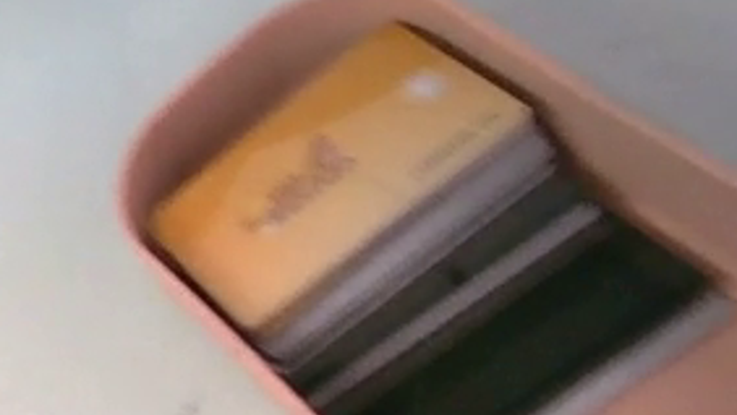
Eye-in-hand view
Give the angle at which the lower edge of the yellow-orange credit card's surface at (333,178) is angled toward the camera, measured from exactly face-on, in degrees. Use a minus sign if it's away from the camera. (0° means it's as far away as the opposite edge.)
34

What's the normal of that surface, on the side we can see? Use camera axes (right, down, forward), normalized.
[-0.20, -0.53, -0.82]

